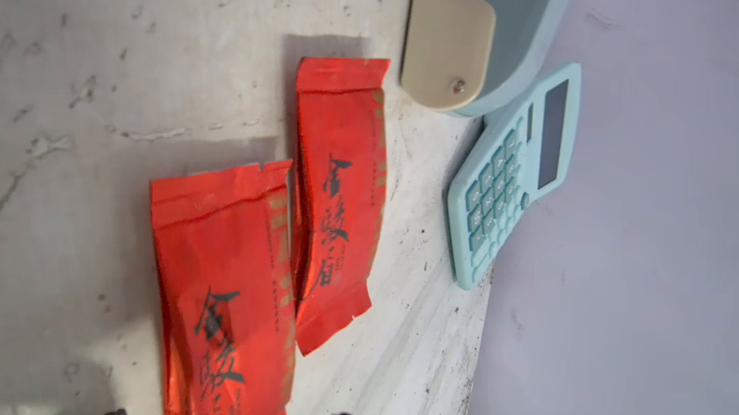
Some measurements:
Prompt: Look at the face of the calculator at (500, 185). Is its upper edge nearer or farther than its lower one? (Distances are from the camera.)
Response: Nearer

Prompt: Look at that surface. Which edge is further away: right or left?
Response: The right edge

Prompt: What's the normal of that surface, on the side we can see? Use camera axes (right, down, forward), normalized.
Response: x=0.81, y=0.25, z=-0.53

